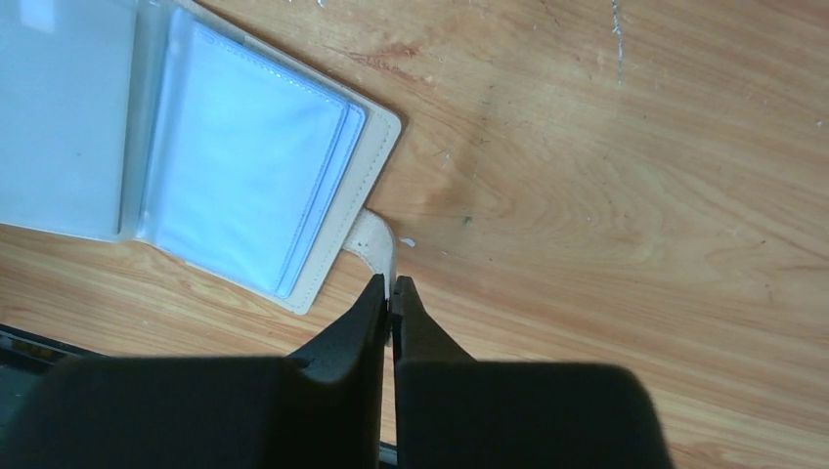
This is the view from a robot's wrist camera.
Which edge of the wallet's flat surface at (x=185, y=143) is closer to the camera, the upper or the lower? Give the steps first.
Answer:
Normal (right, down, forward): x=-0.07, y=0.49, z=-0.87
Result: upper
